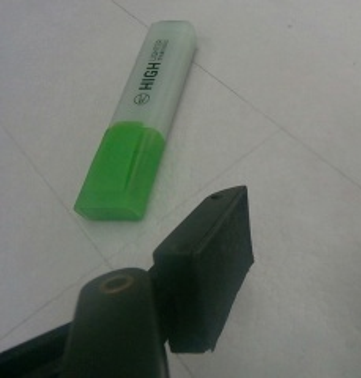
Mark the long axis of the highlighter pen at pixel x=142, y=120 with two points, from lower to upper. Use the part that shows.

x=105, y=222 and x=180, y=18

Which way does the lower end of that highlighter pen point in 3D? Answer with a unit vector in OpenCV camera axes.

x=-0.20, y=0.85, z=-0.48

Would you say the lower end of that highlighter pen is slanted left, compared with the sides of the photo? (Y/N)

Y

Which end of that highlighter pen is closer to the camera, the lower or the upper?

The lower end.

